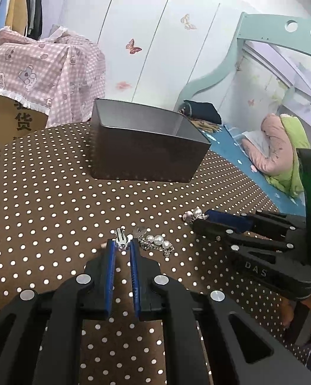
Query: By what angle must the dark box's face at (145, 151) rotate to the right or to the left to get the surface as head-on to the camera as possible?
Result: turn it to the left by 20°
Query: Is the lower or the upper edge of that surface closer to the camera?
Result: the upper edge
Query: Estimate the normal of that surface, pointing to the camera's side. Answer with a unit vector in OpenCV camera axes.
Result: [0.31, 0.73, -0.61]
